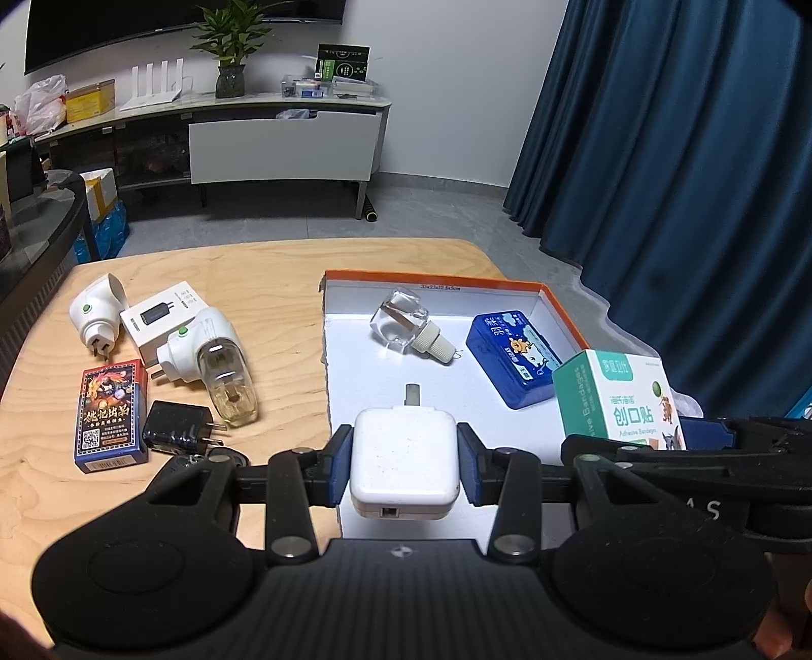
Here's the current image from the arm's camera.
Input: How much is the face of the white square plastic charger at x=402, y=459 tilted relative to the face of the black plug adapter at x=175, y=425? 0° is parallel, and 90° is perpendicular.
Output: 10°
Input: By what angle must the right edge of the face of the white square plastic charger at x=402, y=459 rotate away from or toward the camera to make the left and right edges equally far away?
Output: turn it toward the camera by 2°
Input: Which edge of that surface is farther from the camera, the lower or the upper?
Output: the upper edge
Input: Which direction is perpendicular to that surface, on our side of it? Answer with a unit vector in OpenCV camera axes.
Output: (0.04, -0.69, -0.73)
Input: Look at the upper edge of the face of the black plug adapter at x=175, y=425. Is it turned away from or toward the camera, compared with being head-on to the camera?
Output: away from the camera
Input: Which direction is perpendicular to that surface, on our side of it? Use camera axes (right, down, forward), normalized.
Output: (0.19, -0.74, -0.65)
